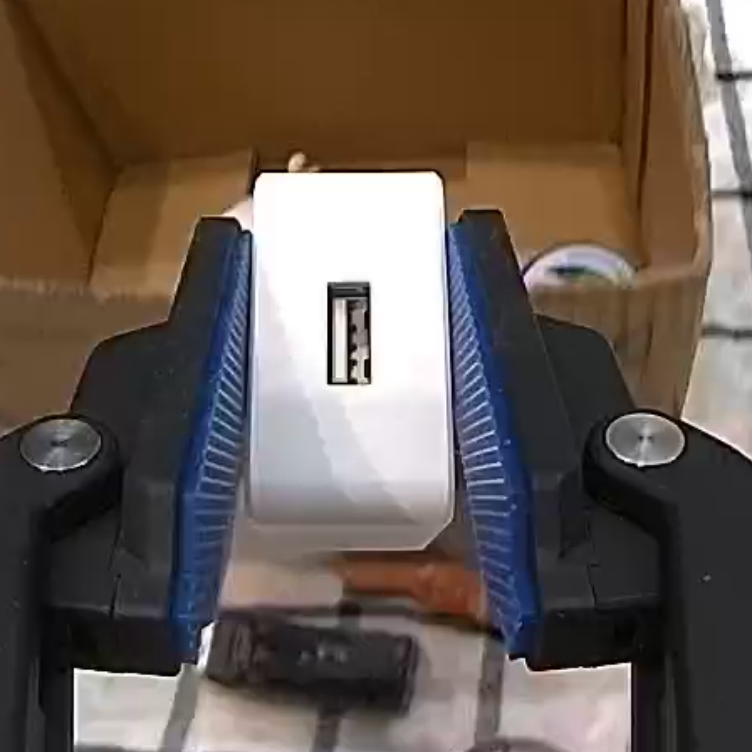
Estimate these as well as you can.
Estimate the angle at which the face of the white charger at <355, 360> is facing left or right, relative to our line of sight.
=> Right by 4 degrees.
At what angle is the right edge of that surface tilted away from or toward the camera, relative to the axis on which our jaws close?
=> Away from the camera by 3 degrees.
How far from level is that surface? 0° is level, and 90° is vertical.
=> 23 degrees.
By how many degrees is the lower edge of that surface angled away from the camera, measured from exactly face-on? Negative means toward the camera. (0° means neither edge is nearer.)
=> -6
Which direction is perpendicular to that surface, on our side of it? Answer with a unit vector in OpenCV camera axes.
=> x=0.09, y=-0.09, z=-0.99
